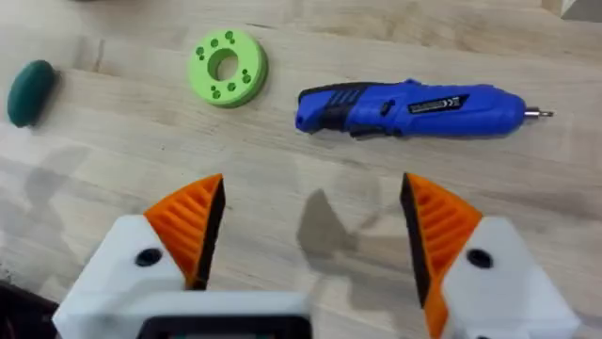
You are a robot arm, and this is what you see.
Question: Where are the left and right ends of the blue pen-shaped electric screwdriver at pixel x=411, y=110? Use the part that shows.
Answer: x=295, y=108 and x=552, y=113

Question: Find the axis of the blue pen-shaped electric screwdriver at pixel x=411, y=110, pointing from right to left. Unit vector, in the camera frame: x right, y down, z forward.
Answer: (-0.96, -0.07, 0.28)

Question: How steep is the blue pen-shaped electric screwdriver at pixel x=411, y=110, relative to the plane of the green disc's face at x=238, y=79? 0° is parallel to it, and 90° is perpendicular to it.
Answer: 2°

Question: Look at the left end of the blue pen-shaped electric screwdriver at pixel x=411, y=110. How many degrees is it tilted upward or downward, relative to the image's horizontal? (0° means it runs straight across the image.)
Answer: 1° upward

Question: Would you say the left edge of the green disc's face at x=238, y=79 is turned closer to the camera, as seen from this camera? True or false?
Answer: false

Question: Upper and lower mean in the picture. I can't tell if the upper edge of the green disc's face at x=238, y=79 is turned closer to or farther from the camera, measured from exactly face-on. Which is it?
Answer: farther from the camera

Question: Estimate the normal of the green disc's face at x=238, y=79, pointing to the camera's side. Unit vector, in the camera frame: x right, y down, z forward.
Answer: (-0.24, -0.10, -0.97)

